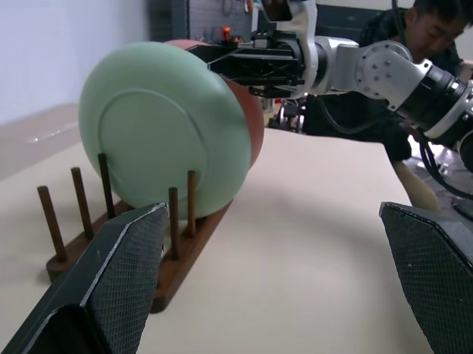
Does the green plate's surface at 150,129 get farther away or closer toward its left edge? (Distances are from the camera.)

Farther away.

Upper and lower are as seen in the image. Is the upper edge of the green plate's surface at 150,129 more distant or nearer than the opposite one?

Nearer.

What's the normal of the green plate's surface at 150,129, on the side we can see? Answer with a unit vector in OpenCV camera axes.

(-0.26, 0.42, -0.87)

